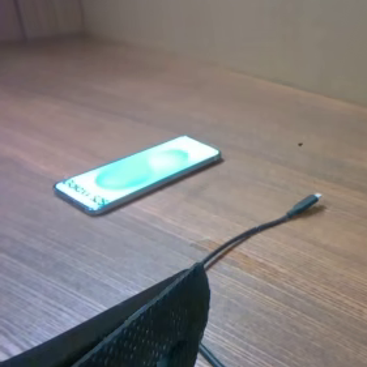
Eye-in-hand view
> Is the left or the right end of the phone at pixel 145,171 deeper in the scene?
Right.
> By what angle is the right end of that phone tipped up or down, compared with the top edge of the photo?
Up by 23°.
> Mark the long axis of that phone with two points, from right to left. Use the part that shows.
215,142 and 63,207
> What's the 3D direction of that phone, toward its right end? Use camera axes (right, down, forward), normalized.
x=0.77, y=-0.41, z=0.49
